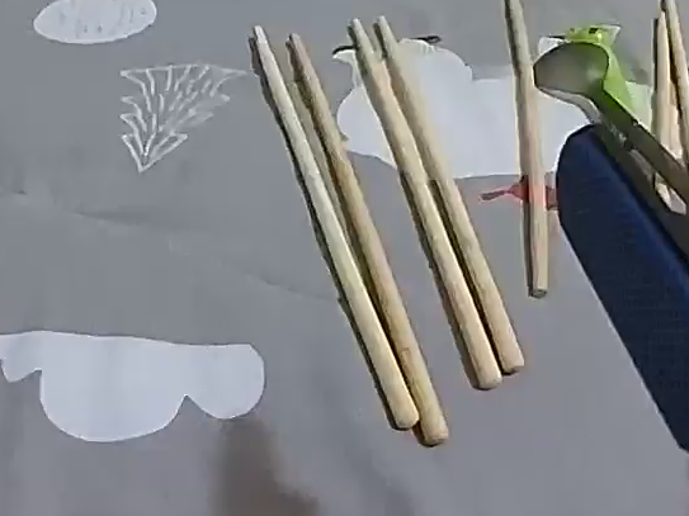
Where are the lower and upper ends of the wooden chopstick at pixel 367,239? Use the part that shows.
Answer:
440,442 and 292,34
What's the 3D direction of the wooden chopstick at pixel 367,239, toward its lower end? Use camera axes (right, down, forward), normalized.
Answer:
x=0.22, y=0.68, z=-0.70
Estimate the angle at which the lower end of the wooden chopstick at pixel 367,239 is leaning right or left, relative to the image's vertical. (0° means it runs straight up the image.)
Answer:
20° right
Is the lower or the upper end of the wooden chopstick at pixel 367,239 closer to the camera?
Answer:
the lower end
